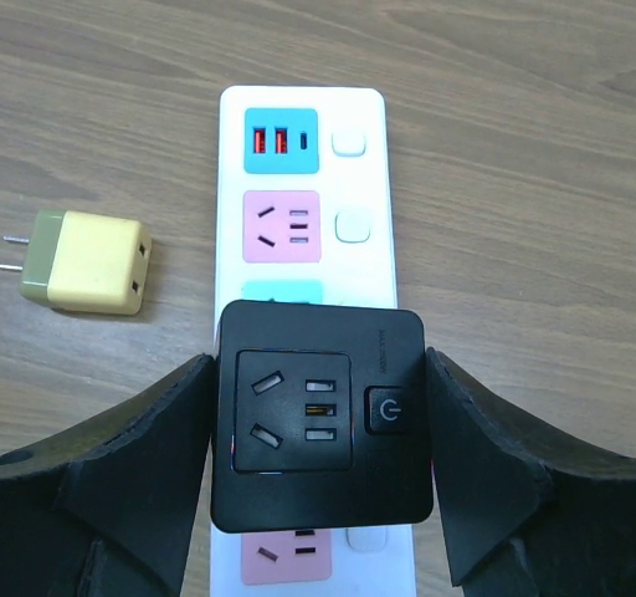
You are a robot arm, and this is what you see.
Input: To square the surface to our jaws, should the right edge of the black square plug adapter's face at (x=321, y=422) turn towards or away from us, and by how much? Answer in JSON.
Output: {"turn": "towards", "degrees": 15}
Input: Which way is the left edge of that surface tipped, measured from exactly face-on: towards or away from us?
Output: towards
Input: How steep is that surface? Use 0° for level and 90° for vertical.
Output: 9°
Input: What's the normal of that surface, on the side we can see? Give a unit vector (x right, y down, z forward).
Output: (0.20, -0.29, -0.94)
